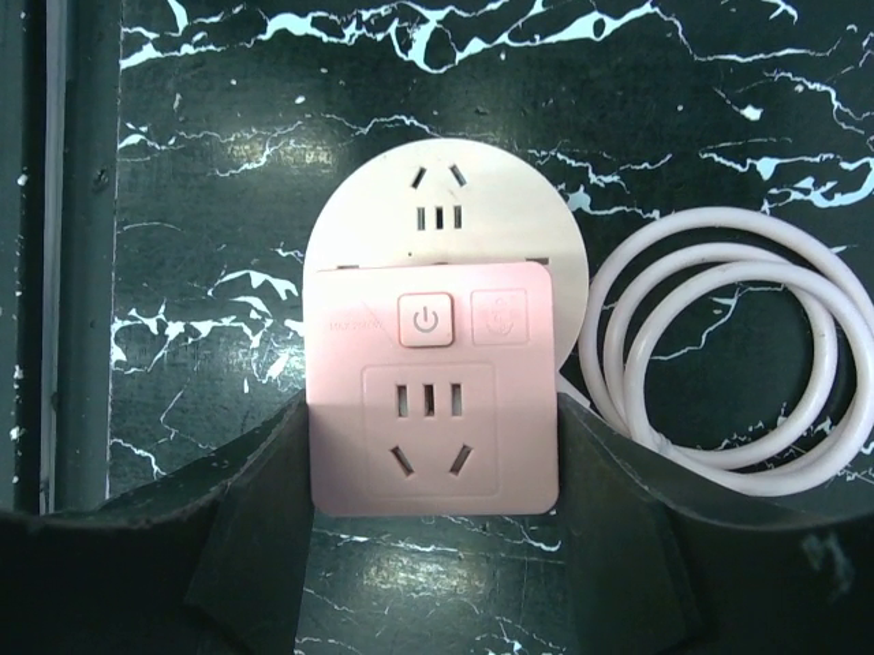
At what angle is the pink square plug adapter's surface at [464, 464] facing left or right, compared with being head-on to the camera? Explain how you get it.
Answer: Normal (right, down, forward): (-0.07, -0.08, -0.99)
Result: Left by 1°
